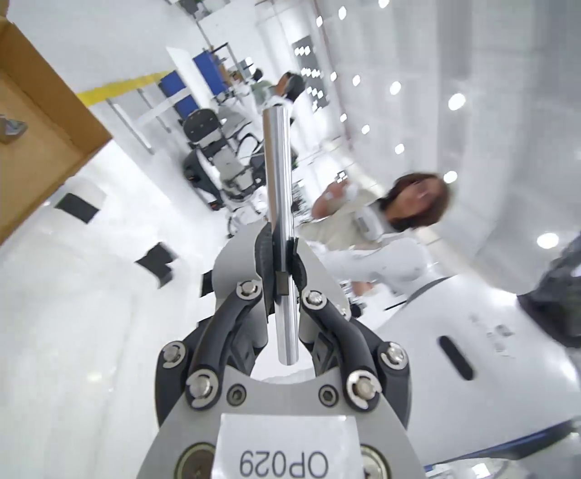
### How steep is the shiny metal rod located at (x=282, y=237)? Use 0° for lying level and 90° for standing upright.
23 degrees

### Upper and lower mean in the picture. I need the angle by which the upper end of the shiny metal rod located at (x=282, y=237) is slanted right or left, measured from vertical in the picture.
left by 3 degrees

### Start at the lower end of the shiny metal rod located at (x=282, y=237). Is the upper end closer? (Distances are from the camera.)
yes

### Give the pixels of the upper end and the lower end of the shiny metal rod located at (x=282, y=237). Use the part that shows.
(x=276, y=106) and (x=289, y=364)

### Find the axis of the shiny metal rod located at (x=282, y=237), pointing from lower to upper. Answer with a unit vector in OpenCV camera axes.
[-0.04, -0.98, -0.21]

